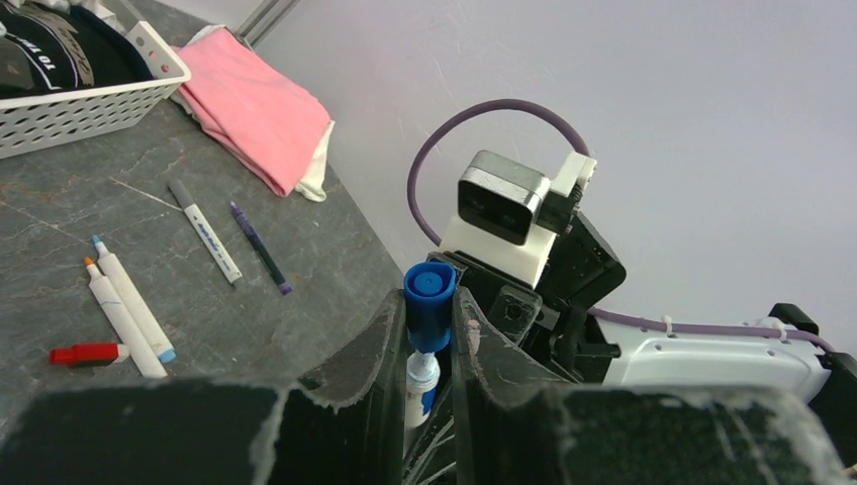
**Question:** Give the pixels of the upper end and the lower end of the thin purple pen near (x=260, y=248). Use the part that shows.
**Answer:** (x=230, y=201) and (x=288, y=293)

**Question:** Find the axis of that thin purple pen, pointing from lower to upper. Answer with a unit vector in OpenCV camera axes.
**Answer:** [-0.55, -0.83, 0.08]

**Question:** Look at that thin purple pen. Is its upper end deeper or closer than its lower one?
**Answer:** deeper

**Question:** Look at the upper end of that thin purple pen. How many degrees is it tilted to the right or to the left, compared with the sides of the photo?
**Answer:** 32° left

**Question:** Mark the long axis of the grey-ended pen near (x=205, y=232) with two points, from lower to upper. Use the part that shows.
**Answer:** (x=238, y=281) and (x=171, y=180)

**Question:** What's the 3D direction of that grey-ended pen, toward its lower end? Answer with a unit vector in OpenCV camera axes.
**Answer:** [0.56, 0.83, -0.03]

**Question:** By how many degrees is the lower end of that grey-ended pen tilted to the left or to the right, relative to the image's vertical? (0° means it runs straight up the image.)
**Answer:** 33° right

